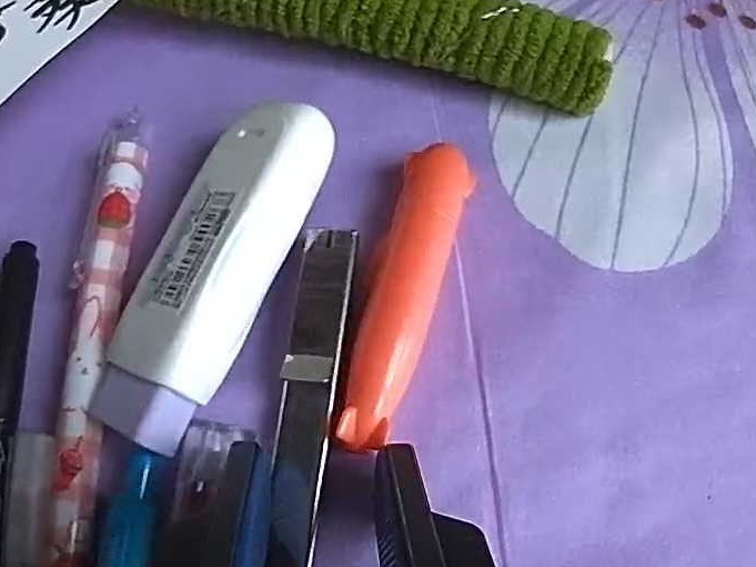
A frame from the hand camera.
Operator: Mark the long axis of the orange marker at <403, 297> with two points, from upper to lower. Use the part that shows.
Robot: <449, 144> and <355, 451>
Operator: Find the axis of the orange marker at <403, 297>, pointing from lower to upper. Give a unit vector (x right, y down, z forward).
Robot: x=0.29, y=-0.90, z=0.34
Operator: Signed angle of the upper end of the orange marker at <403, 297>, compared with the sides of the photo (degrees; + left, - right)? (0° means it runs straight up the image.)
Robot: -17
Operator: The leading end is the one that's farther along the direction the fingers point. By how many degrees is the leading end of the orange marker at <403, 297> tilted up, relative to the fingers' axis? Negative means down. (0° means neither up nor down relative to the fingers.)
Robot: 56
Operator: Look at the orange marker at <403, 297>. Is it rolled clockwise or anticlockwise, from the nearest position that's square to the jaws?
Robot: Clockwise.
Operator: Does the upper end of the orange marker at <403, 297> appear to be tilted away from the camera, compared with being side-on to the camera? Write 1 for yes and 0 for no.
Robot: 1
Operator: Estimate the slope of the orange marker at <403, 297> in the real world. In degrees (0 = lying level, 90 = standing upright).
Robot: 1°.
